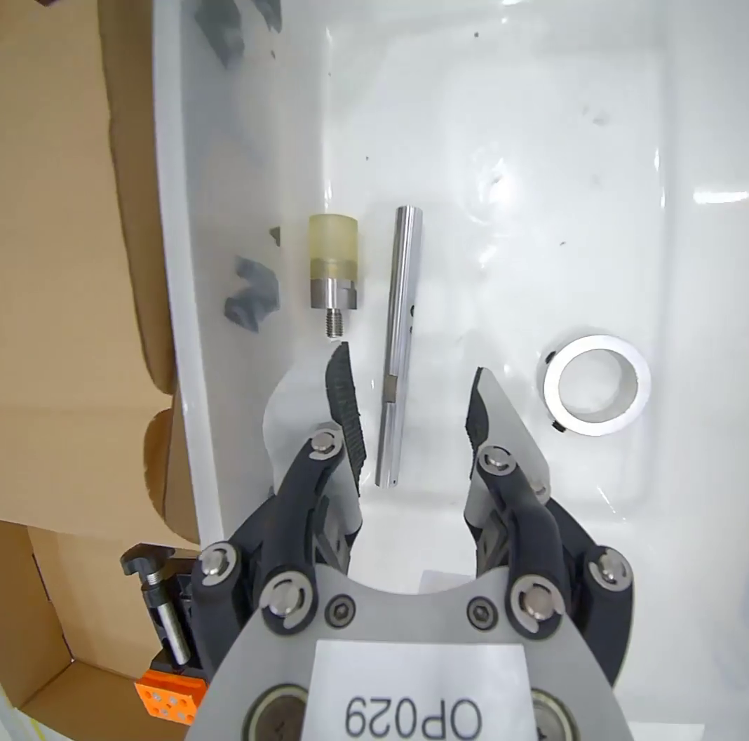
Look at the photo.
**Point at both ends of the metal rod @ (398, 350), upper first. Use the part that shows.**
(410, 206) and (386, 487)

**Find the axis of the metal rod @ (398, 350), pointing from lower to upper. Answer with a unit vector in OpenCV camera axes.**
(0.08, -0.98, -0.16)

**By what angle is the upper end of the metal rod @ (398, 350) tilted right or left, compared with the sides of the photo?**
5° right

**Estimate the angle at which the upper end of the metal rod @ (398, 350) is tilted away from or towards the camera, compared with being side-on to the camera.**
6° towards the camera

